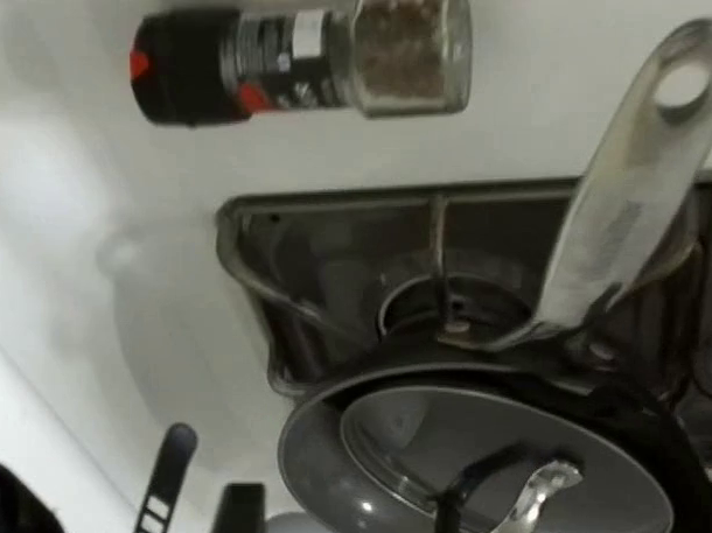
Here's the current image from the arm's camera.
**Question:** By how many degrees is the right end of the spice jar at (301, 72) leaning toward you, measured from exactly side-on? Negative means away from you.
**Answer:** 15

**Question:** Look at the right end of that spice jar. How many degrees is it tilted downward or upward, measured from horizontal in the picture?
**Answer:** 2 deg up

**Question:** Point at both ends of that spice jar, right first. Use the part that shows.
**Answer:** (470, 67) and (130, 77)

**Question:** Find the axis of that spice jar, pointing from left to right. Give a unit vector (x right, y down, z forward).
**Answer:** x=0.98, y=0.02, z=-0.19

